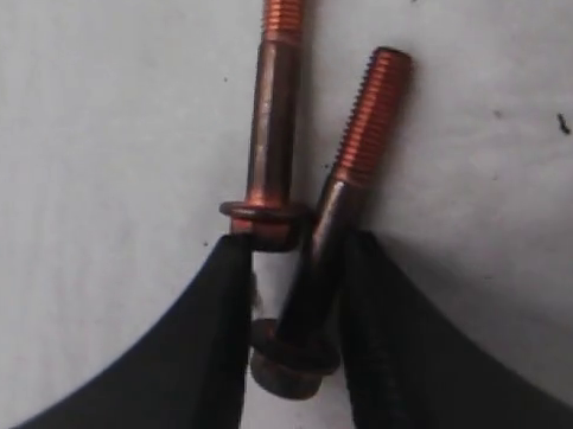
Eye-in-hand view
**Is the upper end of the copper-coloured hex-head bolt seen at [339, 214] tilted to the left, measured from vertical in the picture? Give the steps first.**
Ends: upper [395, 50]; lower [277, 395]
Result: Nope.

